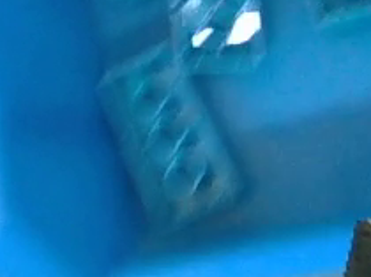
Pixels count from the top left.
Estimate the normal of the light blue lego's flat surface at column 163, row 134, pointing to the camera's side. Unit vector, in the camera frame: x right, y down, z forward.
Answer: (-0.14, -0.03, -0.99)
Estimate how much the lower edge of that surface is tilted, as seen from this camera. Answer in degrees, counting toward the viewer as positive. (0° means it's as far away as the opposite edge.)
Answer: 2
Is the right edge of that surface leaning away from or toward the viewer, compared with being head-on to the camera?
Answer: toward
